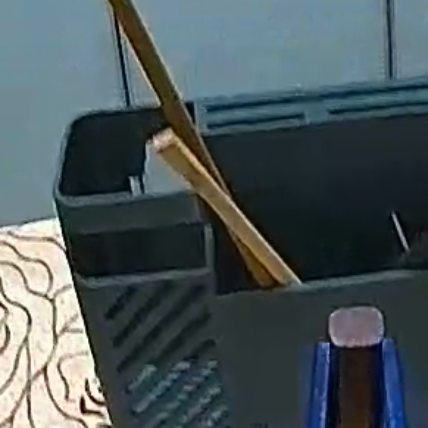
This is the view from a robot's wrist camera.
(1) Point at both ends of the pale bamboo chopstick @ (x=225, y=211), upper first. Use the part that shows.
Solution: (x=161, y=131) and (x=290, y=290)
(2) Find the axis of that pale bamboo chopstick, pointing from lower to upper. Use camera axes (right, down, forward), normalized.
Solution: [-0.50, -0.61, -0.62]
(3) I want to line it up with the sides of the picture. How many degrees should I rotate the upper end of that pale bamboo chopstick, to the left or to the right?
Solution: turn it right by 39 degrees
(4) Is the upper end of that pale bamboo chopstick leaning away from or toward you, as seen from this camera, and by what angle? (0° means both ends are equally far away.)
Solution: toward by 39 degrees
